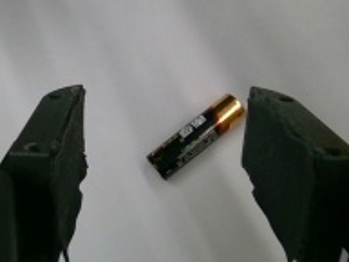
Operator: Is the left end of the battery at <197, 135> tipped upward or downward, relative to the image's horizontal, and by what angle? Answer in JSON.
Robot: {"direction": "down", "degrees": 39}
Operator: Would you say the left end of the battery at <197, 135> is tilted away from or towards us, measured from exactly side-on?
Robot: Towards
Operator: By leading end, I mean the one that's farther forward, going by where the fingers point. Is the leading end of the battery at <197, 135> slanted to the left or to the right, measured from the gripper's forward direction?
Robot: Right
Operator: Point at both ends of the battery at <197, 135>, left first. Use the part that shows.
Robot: <155, 169> and <239, 101>
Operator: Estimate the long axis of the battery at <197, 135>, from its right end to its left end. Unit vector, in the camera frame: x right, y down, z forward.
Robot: x=-0.77, y=0.61, z=-0.17
